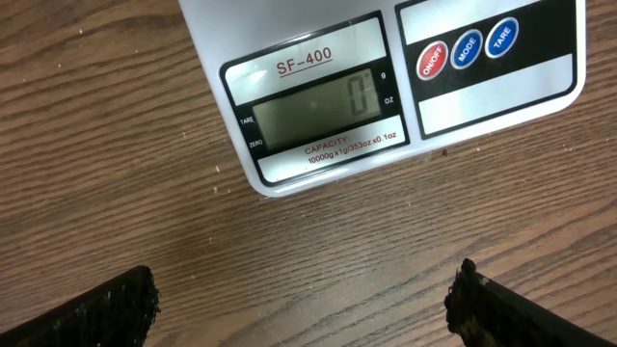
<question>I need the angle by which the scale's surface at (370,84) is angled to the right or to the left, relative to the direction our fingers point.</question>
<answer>2° to the right</answer>
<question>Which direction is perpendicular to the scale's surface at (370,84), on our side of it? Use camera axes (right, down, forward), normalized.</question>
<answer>[0.03, 0.32, -0.95]</answer>
